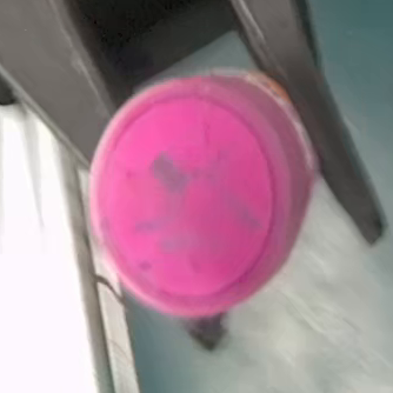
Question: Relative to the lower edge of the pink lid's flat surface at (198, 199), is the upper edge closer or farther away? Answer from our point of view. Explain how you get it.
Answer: Normal (right, down, forward): [-0.17, 0.18, -0.97]
Result: Closer.

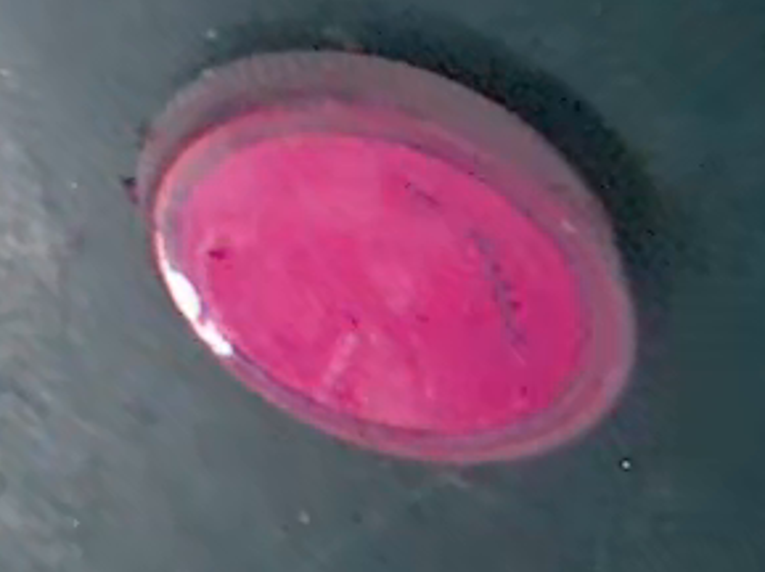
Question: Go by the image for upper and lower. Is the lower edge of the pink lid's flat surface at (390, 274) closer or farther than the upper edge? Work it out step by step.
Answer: Normal (right, down, forward): [-0.01, 0.48, -0.88]
Result: Farther.

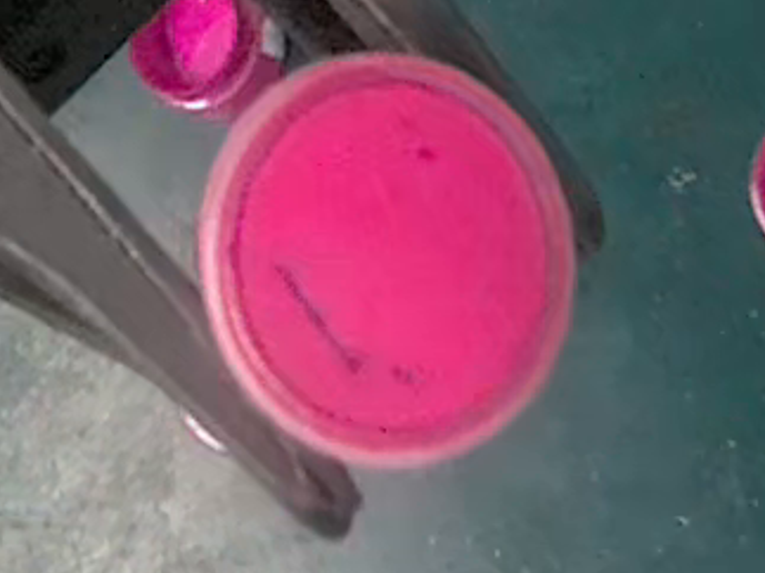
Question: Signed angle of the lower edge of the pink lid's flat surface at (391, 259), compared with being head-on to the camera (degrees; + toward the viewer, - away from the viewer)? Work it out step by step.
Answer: Normal (right, down, forward): [0.17, 0.00, -0.99]
Result: 1

